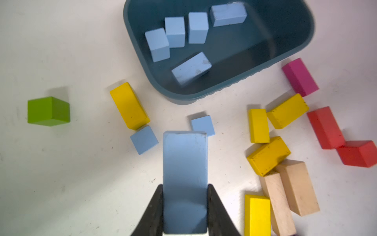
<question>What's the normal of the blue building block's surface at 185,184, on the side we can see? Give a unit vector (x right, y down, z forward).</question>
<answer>x=0.02, y=-0.04, z=-1.00</answer>
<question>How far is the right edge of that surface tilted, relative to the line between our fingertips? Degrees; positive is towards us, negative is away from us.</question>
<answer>0</answer>
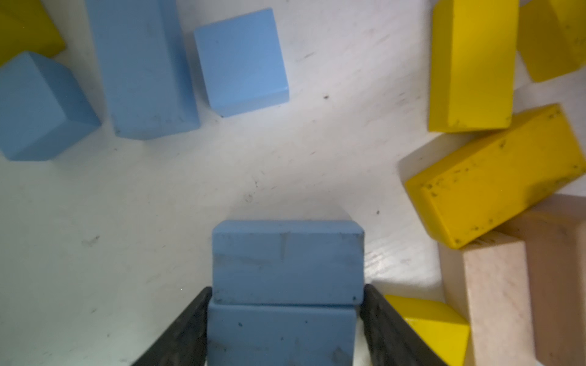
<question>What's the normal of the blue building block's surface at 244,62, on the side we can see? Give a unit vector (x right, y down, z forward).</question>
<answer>x=-0.01, y=0.09, z=-1.00</answer>
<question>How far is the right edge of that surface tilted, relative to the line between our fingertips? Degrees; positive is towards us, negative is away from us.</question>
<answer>2</answer>
